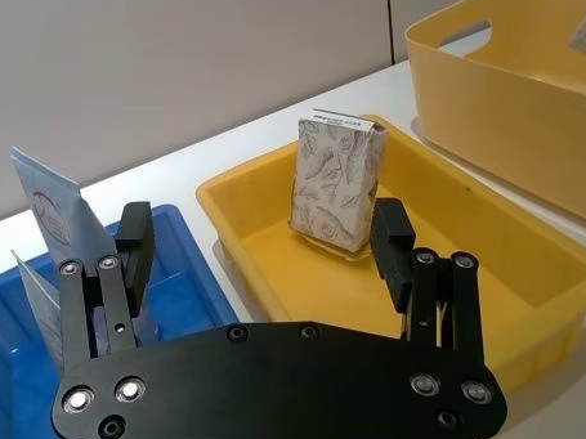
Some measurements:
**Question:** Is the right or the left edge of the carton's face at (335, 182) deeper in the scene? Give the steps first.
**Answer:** Normal (right, down, forward): (-0.57, 0.28, -0.77)
Result: the left edge

